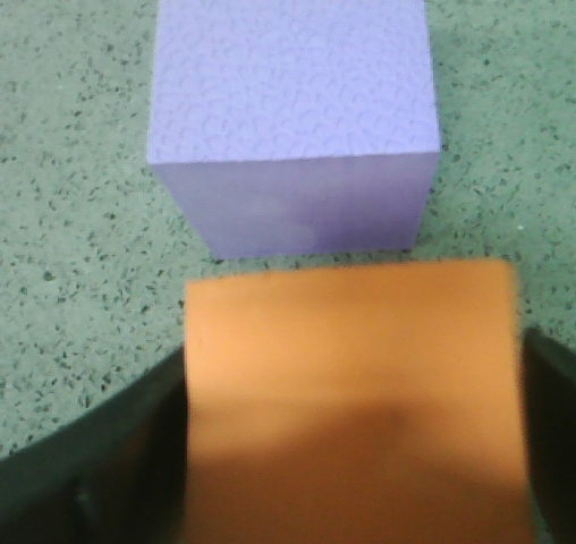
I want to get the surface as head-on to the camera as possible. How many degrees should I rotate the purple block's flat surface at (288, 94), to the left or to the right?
turn it 9° to the right
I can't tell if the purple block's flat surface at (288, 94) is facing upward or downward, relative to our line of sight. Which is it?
upward
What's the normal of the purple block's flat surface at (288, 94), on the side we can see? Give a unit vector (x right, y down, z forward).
[-0.13, -0.31, -0.94]
